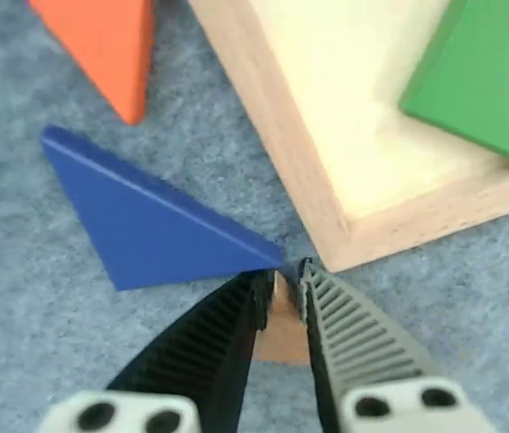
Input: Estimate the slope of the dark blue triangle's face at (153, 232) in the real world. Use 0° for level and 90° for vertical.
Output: 2 degrees.
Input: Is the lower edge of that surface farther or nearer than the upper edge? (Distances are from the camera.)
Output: Farther.
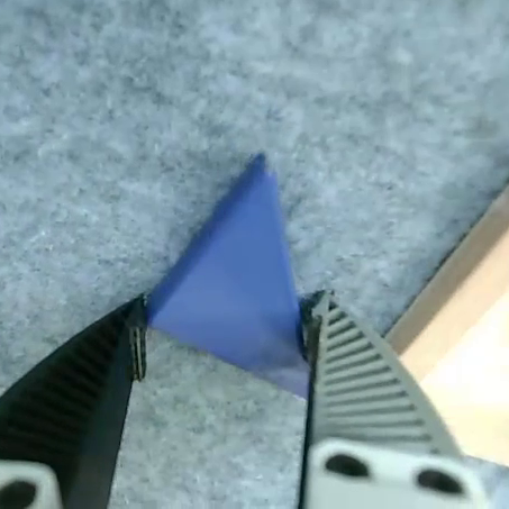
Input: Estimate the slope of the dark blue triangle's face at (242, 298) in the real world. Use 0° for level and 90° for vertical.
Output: 2 degrees.
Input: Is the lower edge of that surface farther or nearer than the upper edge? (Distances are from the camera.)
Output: Farther.
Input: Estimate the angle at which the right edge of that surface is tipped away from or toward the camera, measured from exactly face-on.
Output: Away by 3 degrees.
